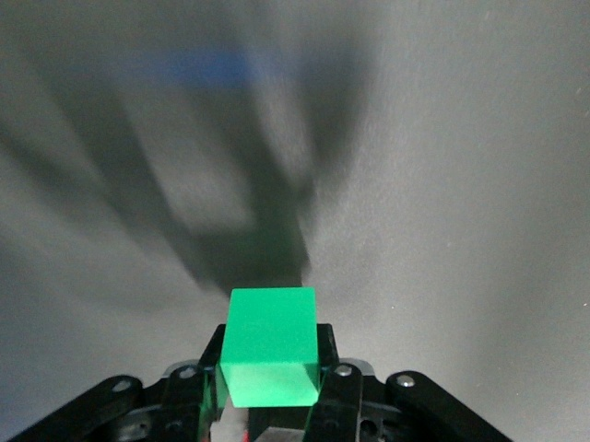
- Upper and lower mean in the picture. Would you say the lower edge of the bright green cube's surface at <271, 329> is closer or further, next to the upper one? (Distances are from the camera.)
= Closer.
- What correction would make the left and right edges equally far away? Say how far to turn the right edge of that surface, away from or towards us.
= Turn it 4° away from us.
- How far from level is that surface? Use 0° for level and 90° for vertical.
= 87°.
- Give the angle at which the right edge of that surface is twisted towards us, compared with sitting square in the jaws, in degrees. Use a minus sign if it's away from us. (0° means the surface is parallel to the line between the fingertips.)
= -1
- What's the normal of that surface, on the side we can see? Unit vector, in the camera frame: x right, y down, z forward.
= [-0.01, -0.79, -0.61]
